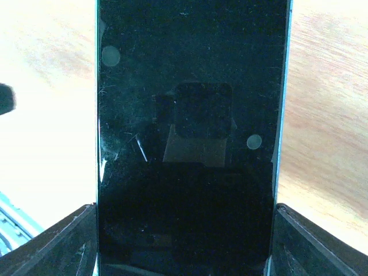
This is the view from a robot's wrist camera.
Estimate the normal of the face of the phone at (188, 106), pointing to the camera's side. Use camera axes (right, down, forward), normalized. (-0.02, 0.12, -0.99)
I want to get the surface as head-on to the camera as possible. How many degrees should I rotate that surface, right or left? 0°
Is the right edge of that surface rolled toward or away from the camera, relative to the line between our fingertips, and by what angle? toward by 1°
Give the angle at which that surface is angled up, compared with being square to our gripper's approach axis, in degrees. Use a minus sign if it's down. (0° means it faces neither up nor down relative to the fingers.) 19
